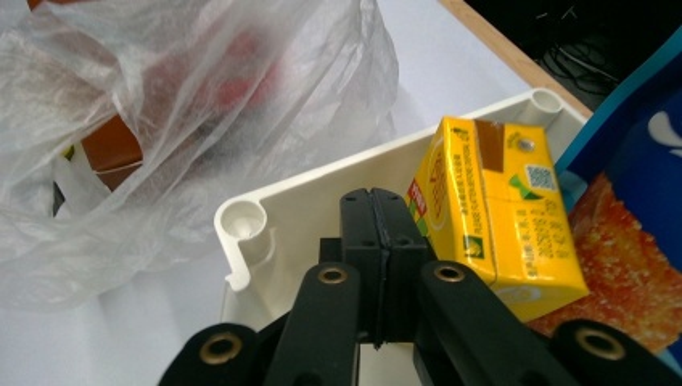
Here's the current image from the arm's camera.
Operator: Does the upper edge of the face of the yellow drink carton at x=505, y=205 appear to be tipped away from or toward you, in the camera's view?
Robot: Away.
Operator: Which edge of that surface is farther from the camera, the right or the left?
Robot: Right.
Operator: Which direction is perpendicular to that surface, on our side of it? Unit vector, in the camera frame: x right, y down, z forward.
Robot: x=0.08, y=-0.52, z=-0.85
